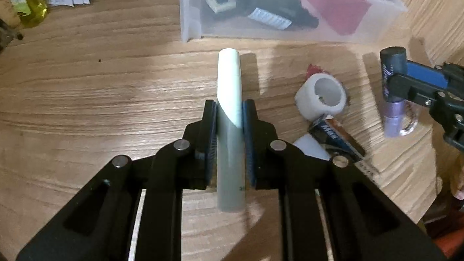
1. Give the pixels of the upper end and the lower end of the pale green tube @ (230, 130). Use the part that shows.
(229, 48) and (230, 212)
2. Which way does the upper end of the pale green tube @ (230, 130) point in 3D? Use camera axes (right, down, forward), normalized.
x=-0.01, y=-0.96, z=0.28
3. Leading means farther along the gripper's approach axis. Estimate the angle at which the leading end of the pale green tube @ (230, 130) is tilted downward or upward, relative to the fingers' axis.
upward by 37 degrees
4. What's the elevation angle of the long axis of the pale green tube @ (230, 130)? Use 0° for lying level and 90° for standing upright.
0 degrees
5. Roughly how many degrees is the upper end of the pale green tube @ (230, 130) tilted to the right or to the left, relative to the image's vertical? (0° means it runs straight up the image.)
0 degrees
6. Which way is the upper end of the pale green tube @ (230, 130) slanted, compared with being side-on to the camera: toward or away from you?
away from me
